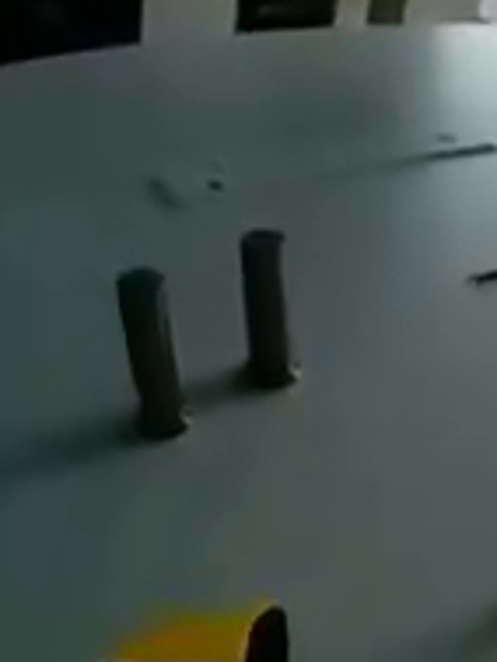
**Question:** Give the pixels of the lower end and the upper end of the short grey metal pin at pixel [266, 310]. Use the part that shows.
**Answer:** [273, 388] and [262, 232]

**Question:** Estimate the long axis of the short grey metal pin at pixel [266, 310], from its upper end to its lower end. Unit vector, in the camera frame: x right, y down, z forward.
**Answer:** [0.08, 0.86, 0.50]

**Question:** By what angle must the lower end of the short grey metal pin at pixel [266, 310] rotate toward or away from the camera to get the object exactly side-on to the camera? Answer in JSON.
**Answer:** {"turn": "toward", "degrees": 29}

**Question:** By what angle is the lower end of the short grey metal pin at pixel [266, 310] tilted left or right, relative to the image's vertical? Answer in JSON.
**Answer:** {"direction": "right", "degrees": 4}

